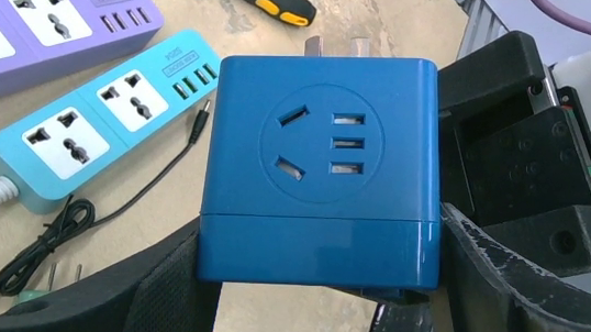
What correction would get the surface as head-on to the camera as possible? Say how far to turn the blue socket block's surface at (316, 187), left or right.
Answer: Turn it 5 degrees right.
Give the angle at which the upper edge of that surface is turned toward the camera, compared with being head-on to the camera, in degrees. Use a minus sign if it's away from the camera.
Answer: -12
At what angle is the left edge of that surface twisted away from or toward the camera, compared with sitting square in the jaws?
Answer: 1 degree away from the camera.
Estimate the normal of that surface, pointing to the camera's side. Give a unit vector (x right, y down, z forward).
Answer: (-0.12, -0.25, -0.96)
